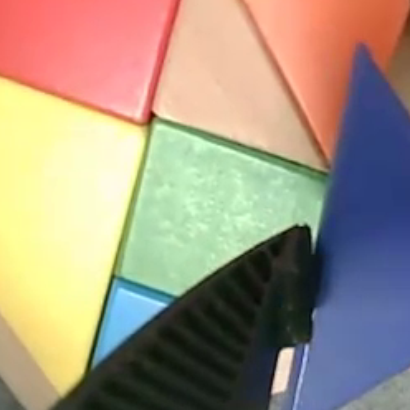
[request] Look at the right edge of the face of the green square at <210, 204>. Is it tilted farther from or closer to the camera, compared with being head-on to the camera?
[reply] Closer
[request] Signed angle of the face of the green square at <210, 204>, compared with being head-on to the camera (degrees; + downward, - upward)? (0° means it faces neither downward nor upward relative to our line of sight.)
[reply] 31
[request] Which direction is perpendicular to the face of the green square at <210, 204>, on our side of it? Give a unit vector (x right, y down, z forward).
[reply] [-0.35, 0.49, -0.80]
